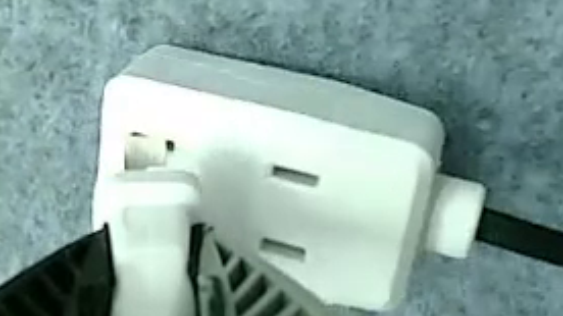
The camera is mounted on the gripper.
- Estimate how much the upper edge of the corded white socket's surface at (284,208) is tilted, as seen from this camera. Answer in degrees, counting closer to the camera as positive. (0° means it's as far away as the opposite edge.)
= 24
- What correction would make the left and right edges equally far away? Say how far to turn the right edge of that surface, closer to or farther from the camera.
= turn it 5 degrees farther from the camera
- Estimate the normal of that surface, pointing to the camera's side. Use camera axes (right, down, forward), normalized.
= (-0.09, 0.36, -0.93)
